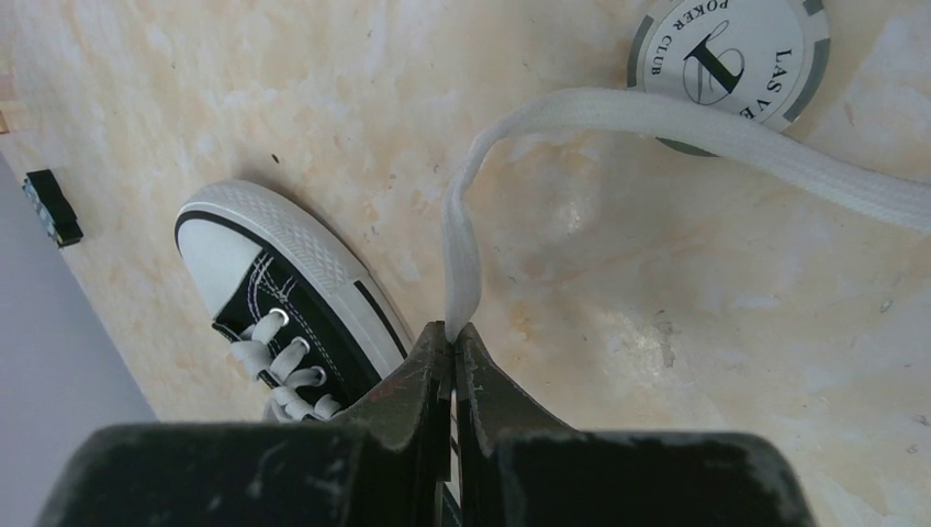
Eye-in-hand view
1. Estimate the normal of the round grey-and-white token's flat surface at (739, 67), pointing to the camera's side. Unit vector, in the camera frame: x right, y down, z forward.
(-0.61, 0.34, -0.71)
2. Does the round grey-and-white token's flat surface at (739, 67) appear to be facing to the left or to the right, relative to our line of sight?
to the left
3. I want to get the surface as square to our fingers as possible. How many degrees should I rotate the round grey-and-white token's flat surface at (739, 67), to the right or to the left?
turn it 40 degrees to the right
